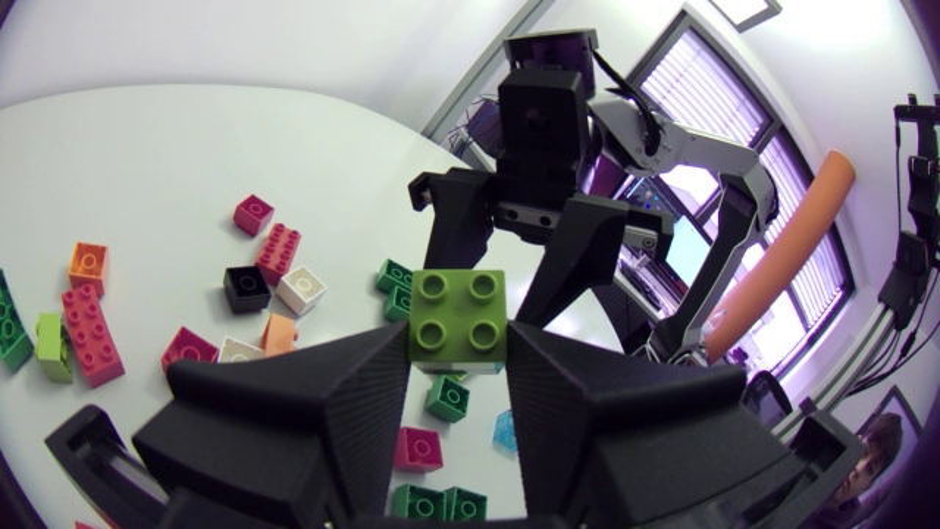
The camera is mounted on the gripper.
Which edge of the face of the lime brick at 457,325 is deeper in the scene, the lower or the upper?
Upper.

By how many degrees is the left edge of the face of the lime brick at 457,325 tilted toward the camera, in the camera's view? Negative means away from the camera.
-3

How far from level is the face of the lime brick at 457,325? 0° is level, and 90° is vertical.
45°.

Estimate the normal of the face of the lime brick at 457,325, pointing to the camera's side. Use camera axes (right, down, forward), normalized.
(-0.01, -0.49, -0.87)

